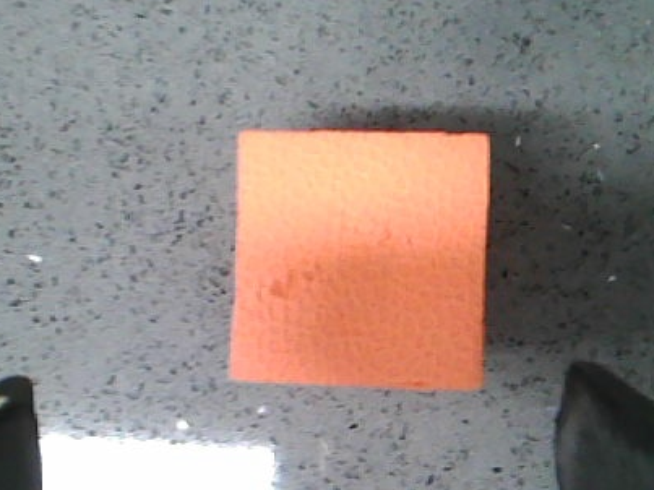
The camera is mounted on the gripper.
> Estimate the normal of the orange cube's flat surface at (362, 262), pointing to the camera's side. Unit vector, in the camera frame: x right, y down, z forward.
(-0.04, -0.07, -1.00)
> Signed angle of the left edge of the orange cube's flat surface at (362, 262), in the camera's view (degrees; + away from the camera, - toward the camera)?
0
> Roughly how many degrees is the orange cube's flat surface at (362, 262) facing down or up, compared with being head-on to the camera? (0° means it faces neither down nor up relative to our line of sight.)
3° up
